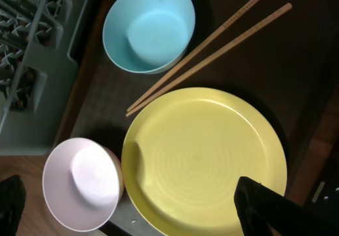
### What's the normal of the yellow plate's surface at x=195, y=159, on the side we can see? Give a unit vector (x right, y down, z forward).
x=-0.17, y=-0.09, z=-0.98

